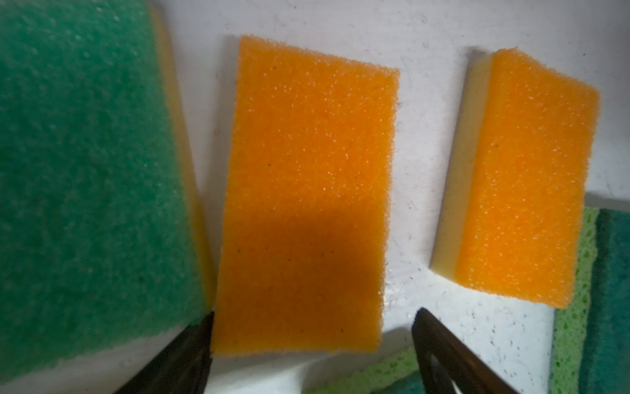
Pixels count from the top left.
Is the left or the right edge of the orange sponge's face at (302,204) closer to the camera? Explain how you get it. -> Normal (right, down, forward): x=0.23, y=0.00, z=-0.97
Result: Left
